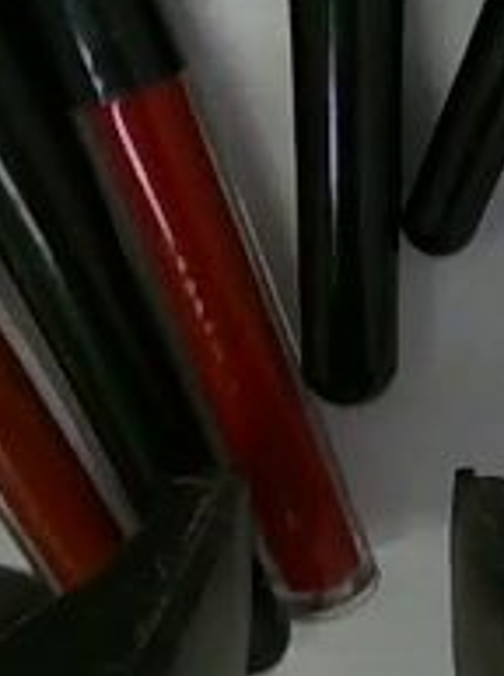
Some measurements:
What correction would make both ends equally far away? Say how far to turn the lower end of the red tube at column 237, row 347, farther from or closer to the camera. Turn it closer to the camera by 21 degrees
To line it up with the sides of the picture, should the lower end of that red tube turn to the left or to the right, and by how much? Turn it left by 23 degrees
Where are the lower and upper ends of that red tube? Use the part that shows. column 348, row 602 and column 127, row 92
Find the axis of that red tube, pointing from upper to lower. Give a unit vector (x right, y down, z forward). [0.37, 0.87, 0.34]
